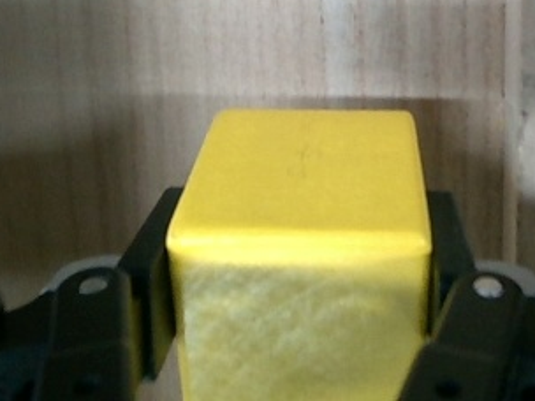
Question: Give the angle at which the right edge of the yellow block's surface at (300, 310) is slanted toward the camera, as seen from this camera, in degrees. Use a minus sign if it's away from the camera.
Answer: 7

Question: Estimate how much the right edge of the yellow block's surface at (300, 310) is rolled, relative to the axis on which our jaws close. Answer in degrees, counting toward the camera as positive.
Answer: 2

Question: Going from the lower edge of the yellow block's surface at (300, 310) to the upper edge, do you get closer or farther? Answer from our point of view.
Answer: closer

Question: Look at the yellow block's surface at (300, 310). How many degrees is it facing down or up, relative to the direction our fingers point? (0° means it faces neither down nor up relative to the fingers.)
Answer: 8 degrees down

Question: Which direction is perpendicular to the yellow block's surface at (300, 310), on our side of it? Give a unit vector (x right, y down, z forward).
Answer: x=-0.14, y=0.53, z=-0.84

